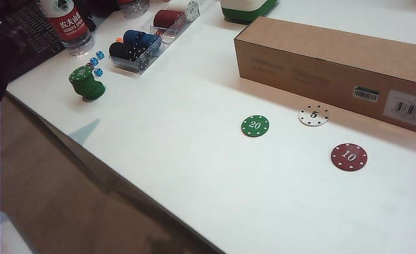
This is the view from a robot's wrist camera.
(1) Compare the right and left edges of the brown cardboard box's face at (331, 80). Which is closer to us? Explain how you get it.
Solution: Normal (right, down, forward): [-0.63, 0.63, -0.45]
Result: Right
